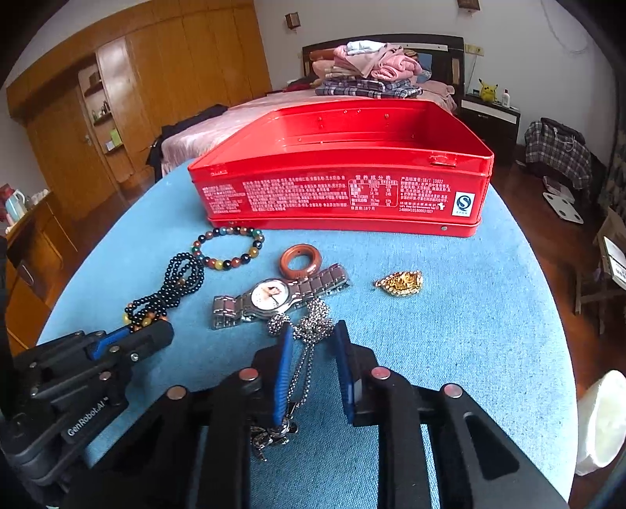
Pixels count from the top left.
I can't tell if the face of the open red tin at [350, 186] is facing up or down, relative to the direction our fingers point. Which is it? Down.
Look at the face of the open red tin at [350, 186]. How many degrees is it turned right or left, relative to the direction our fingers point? Left by 16 degrees.
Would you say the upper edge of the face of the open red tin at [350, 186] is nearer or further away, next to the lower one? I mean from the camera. Nearer.
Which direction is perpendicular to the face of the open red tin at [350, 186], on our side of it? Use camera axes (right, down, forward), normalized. [-0.23, 0.70, -0.68]
